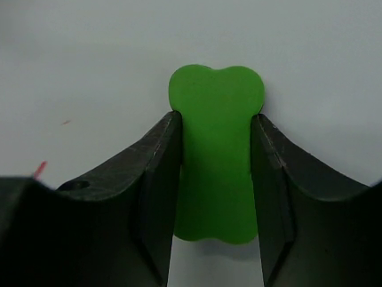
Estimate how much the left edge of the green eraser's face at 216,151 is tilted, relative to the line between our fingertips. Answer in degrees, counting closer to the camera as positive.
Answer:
-3
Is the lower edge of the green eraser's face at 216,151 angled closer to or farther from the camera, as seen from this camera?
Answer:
farther
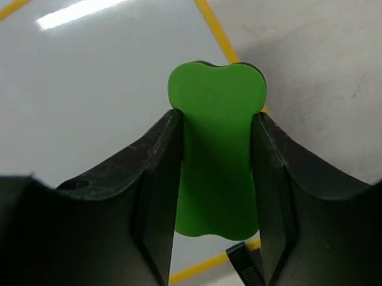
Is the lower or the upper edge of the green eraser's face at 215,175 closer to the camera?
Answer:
upper
